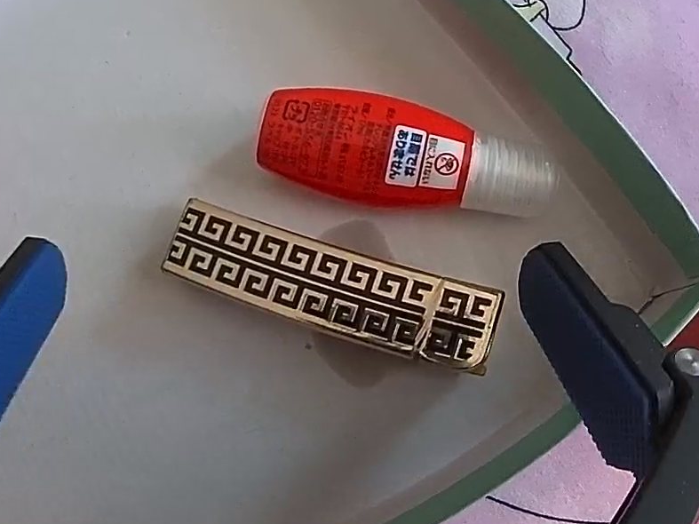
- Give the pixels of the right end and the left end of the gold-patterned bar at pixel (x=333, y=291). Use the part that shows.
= (x=495, y=335) and (x=173, y=235)
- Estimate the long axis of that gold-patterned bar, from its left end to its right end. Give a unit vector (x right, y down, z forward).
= x=0.95, y=0.29, z=-0.10
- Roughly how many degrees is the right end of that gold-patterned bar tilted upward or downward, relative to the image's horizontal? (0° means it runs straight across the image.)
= down by 17°
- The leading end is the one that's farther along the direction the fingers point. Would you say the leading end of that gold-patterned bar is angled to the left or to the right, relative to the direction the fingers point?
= left
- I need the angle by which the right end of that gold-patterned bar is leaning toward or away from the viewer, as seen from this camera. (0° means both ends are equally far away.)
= toward by 7°
